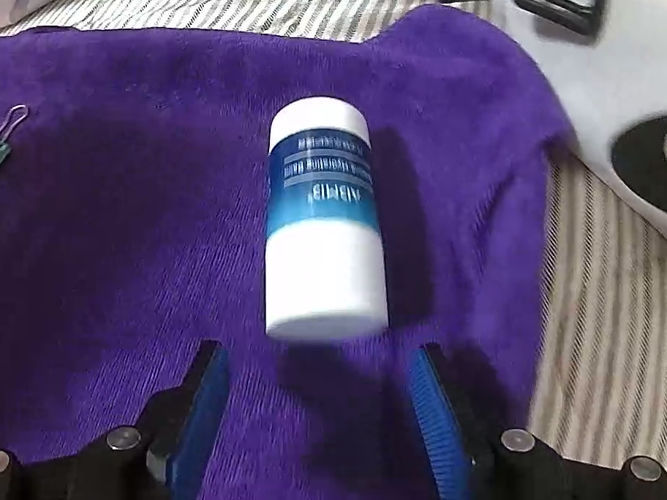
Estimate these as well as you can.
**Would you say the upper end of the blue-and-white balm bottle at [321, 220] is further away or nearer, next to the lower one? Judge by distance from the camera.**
further away

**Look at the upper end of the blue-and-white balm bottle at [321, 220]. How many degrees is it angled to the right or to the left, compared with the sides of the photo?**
3° to the left

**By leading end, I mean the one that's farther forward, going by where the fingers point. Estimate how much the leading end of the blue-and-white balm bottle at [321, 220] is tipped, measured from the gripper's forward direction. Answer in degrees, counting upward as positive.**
50

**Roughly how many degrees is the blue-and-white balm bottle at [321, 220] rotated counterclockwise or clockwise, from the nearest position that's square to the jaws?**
3° counterclockwise

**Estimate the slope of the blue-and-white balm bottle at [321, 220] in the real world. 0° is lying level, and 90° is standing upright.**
2°

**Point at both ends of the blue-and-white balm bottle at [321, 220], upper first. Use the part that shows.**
[315, 97] and [327, 342]

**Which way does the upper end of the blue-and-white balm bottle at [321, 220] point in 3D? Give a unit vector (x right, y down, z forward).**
(-0.05, -0.91, 0.40)

